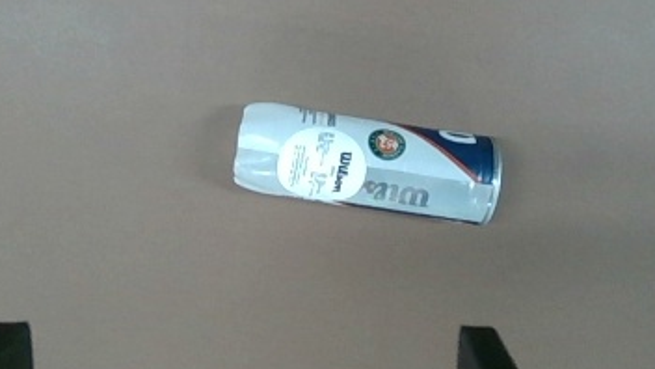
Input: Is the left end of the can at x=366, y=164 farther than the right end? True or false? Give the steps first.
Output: Ends: left x=237, y=142; right x=500, y=186
Axis, right to left (right, down, forward): x=-0.98, y=-0.16, z=-0.09
Result: False.
